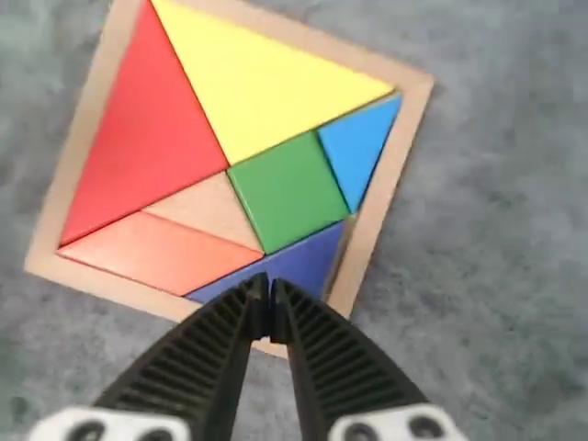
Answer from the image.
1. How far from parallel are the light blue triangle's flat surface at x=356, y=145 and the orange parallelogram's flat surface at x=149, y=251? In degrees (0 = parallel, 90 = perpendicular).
2 deg
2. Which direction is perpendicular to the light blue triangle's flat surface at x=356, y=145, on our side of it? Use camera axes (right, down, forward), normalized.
(0.05, 0.02, -1.00)
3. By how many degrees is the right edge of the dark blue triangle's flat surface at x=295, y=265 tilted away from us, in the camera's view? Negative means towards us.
2
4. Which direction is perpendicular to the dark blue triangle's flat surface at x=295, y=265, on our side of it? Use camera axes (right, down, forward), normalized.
(0.03, 0.04, -1.00)
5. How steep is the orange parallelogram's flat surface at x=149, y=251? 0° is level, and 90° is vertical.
3 deg
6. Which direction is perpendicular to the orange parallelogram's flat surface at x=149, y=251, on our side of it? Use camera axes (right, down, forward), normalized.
(0.02, -0.01, -1.00)
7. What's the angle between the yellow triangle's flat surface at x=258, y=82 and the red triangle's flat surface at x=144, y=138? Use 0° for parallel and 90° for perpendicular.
3 deg
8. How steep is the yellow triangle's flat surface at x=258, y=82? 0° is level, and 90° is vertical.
2 deg
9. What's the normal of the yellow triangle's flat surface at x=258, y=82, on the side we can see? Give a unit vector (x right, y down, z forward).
(0.02, 0.01, -1.00)
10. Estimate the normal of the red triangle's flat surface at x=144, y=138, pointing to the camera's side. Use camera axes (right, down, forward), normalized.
(-0.02, 0.01, -1.00)
